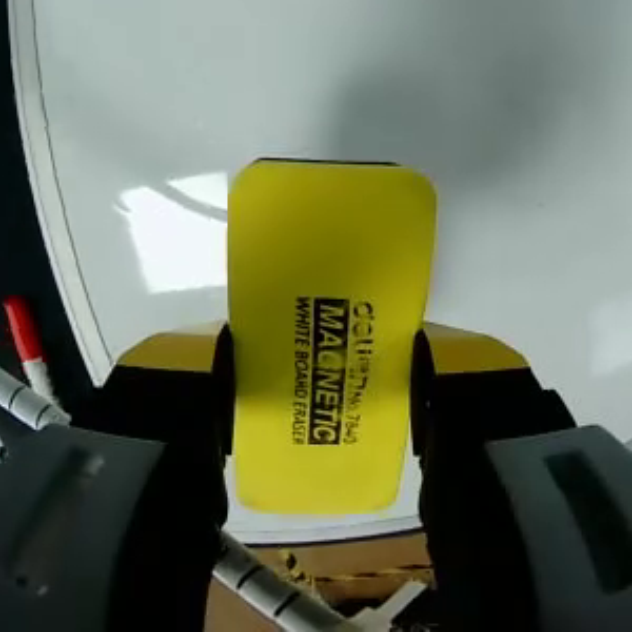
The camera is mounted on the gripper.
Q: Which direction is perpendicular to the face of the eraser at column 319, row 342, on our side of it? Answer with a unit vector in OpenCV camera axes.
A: [0.00, 0.34, -0.94]
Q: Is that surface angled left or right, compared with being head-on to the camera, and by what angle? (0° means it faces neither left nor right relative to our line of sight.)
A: 0°
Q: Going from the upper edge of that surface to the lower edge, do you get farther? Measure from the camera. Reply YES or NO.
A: YES
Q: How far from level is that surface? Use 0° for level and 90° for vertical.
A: 8°
